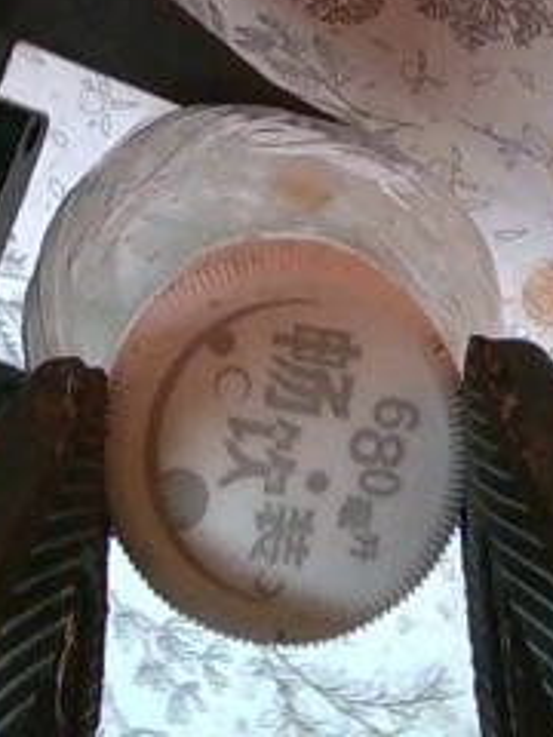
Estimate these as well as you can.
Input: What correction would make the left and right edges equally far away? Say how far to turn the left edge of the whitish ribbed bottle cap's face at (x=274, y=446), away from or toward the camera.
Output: Turn it away from the camera by 2°
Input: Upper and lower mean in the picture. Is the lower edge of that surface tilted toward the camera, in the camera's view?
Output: No
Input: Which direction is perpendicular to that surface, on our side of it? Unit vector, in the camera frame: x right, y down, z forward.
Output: [0.04, 0.16, -0.99]
